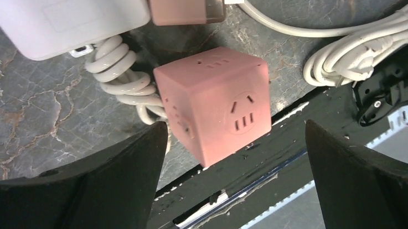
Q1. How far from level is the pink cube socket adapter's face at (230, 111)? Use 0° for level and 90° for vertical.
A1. 19°.

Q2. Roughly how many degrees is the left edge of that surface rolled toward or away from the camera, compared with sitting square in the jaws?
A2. Toward by 33°.

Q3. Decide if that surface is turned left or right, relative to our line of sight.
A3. Right.

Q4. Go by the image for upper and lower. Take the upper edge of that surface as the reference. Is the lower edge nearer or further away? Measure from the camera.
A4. Further away.

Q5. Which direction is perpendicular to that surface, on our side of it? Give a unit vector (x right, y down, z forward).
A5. x=0.42, y=0.30, z=-0.85

